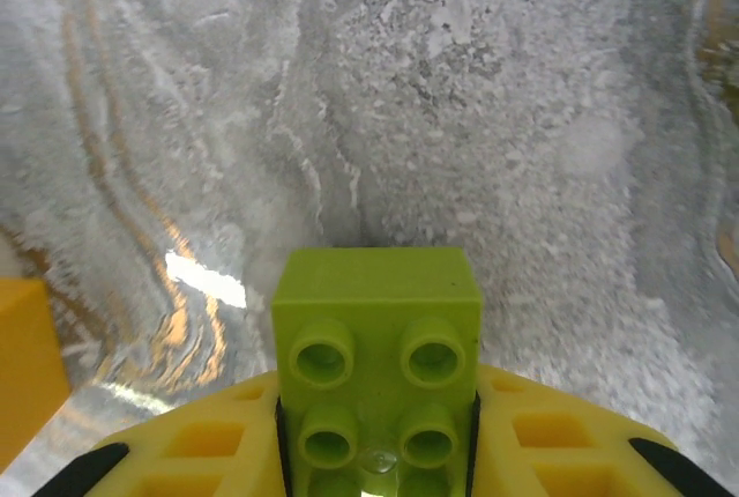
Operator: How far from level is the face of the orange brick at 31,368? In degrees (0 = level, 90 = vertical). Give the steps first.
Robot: Normal (right, down, forward): (1.00, 0.07, -0.04)
Up: (-0.01, 0.41, -0.91)
Result: 87°
